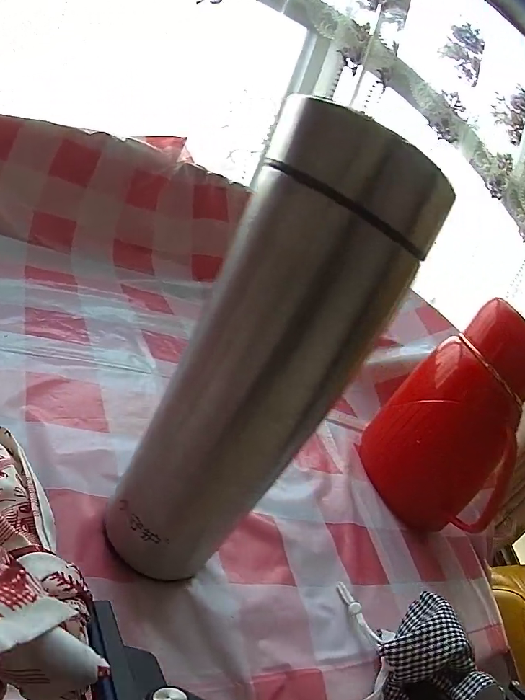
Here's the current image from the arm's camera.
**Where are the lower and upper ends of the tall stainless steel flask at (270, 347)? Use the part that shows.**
(140, 572) and (365, 116)

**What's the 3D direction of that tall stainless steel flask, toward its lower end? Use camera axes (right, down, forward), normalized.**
x=-0.44, y=0.83, z=0.33

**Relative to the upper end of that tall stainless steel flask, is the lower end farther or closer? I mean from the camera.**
Farther

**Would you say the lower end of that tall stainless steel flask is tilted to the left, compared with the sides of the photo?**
Yes

